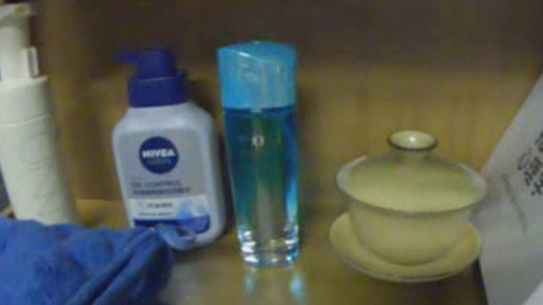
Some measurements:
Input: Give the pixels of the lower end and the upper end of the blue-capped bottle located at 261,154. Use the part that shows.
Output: 272,266 and 256,41
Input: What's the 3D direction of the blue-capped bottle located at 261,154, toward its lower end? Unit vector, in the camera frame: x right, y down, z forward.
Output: [0.05, 0.90, 0.43]
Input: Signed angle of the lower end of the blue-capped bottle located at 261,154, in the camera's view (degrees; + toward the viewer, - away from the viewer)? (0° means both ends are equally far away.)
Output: -28
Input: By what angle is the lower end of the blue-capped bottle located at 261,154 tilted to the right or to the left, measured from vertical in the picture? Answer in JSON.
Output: {"direction": "right", "degrees": 4}
